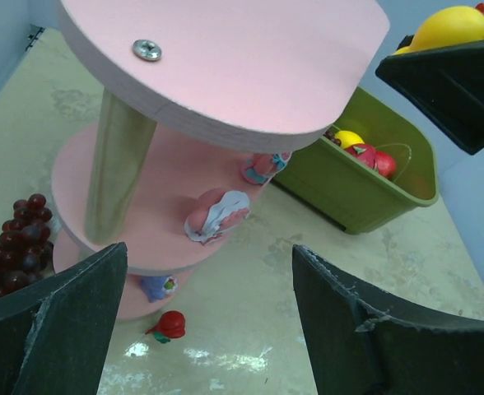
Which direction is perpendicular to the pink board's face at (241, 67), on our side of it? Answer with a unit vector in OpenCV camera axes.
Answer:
x=0.44, y=-0.53, z=-0.73
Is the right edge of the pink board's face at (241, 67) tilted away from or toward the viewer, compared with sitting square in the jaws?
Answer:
Away.
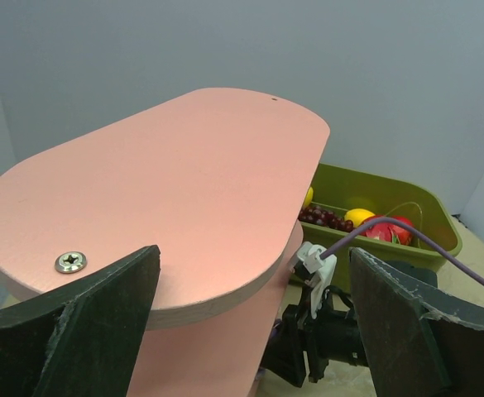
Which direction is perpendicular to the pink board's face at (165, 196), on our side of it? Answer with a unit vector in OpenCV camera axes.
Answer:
x=0.12, y=-0.84, z=-0.54
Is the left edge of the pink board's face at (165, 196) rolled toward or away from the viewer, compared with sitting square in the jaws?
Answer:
Toward.
